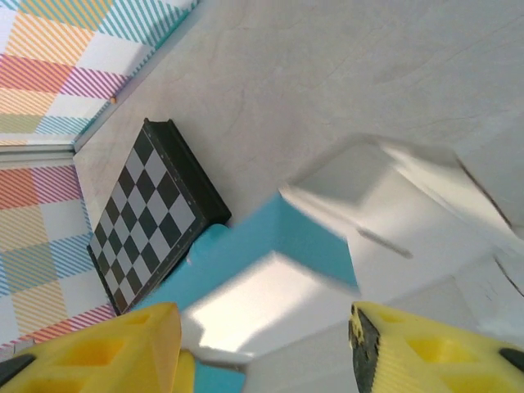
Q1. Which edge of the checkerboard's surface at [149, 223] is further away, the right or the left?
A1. Left.

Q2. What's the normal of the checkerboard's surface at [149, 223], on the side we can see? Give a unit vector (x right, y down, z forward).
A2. [-0.63, 0.14, -0.76]

